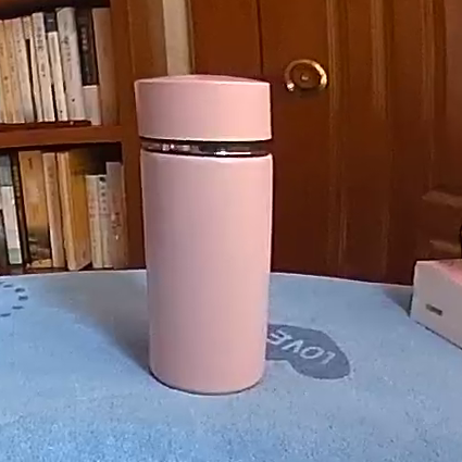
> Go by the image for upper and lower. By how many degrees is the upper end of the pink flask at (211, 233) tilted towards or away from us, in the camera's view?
15 degrees towards us
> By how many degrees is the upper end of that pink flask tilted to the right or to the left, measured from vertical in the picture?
3 degrees to the left
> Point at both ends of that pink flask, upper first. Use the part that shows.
(199, 75) and (216, 393)
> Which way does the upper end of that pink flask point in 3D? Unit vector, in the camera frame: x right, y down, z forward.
x=-0.01, y=-0.97, z=-0.25
